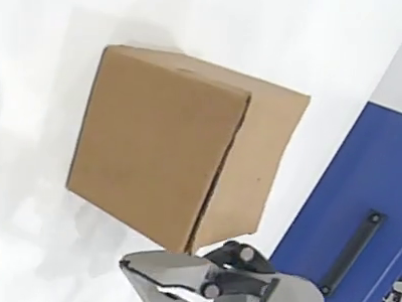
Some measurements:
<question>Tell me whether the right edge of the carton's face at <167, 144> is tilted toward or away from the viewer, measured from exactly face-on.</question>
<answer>Toward</answer>
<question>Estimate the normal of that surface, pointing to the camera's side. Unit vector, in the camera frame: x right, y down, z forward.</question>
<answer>[-0.40, 0.09, -0.91]</answer>
